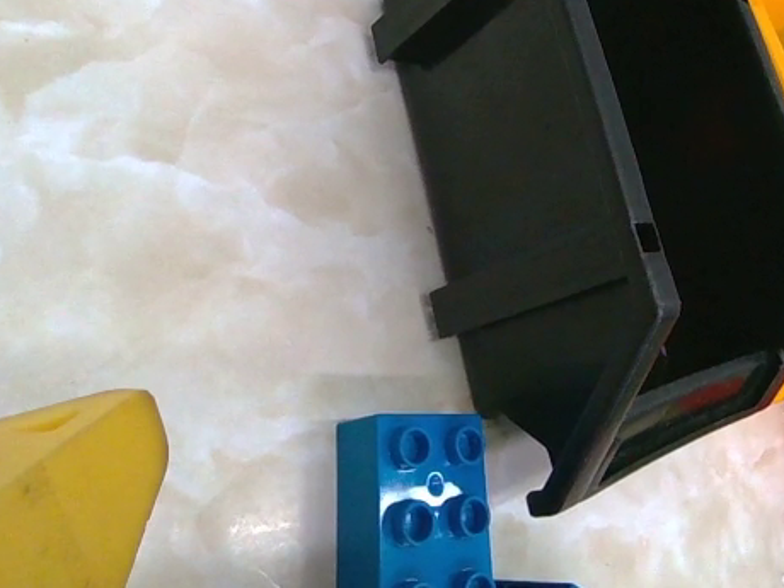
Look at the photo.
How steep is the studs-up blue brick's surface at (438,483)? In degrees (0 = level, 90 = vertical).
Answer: 2 degrees
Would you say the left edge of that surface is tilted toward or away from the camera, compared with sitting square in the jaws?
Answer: Toward
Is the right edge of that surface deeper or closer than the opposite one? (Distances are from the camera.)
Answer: Deeper
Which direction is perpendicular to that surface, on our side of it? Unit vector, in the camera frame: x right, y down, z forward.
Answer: [0.52, -0.21, -0.83]
